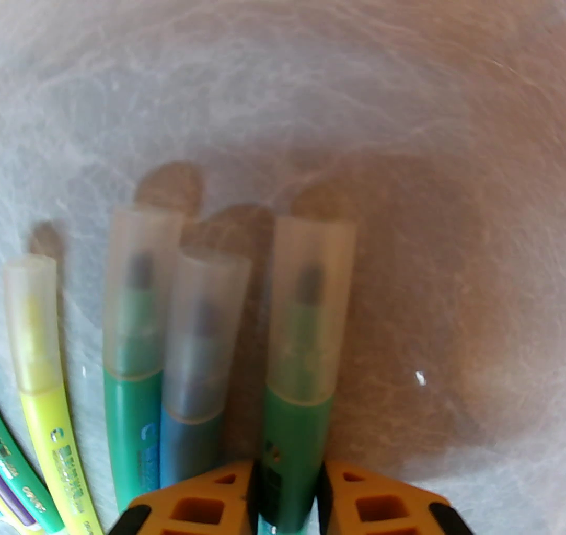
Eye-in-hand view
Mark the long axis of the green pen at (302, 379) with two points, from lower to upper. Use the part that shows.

(282, 534) and (318, 219)

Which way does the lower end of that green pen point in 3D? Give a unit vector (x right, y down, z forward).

x=-0.08, y=0.98, z=0.16

